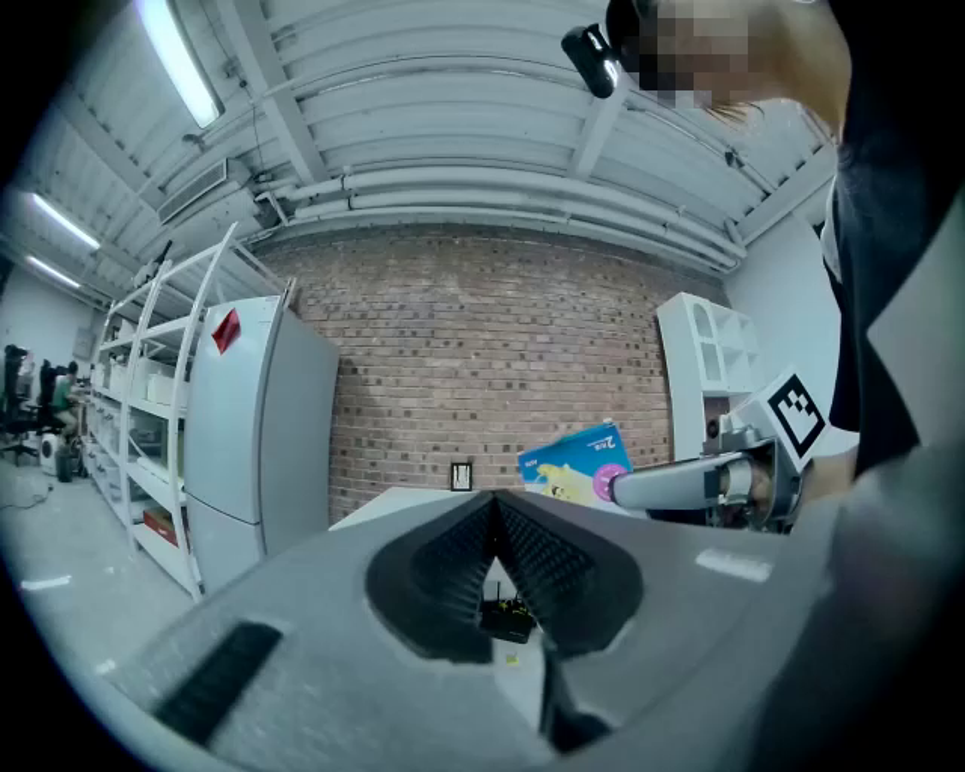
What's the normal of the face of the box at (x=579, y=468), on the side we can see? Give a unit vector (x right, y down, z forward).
[-0.36, -0.22, -0.90]

